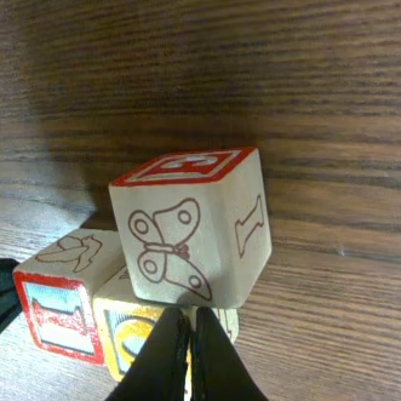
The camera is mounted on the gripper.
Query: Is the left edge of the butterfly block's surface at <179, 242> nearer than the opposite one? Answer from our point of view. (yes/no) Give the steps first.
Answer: Normal (right, down, forward): x=-0.37, y=0.34, z=-0.86
Result: no
